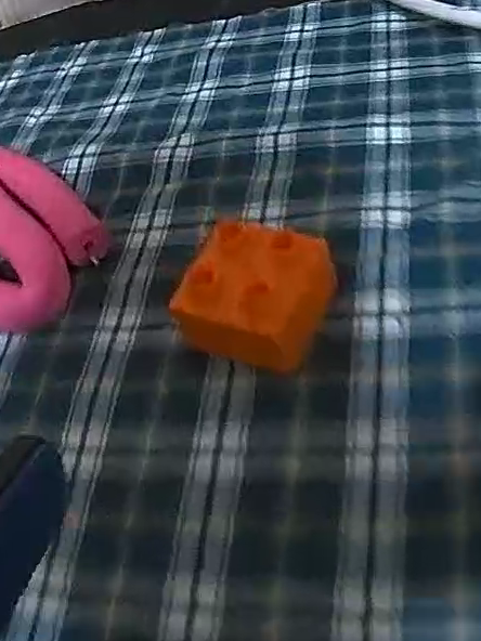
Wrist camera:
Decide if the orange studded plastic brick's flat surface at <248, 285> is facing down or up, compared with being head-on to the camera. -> Up.
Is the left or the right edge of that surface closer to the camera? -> Right.
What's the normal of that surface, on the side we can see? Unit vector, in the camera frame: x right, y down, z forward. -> x=-0.27, y=-0.48, z=-0.83
